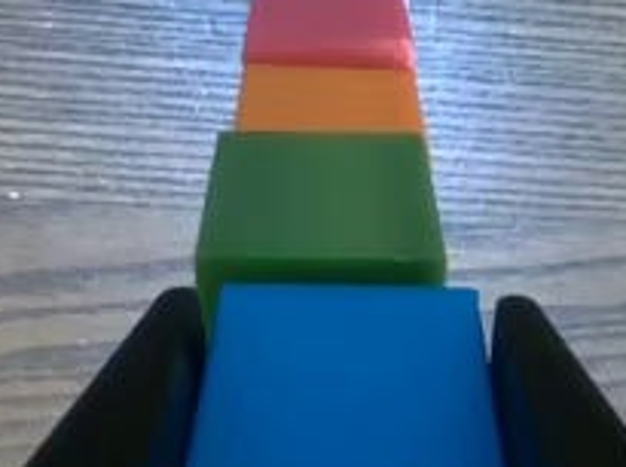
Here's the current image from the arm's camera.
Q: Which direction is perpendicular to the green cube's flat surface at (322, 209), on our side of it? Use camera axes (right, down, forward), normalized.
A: [0.01, -0.78, -0.63]
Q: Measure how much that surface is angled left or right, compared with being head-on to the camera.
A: 1 degree right.
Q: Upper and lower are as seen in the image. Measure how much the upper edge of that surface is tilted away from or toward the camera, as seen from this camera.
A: 52 degrees away from the camera.
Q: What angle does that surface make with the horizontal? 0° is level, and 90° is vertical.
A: 84 degrees.
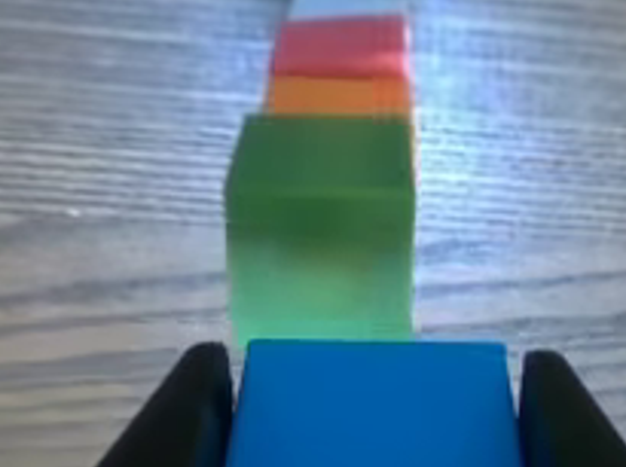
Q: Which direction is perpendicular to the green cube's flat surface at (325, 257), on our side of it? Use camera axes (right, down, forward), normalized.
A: [-0.06, 0.40, -0.91]
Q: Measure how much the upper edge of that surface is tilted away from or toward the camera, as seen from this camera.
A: 25 degrees toward the camera.
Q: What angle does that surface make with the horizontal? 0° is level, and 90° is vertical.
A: 4 degrees.
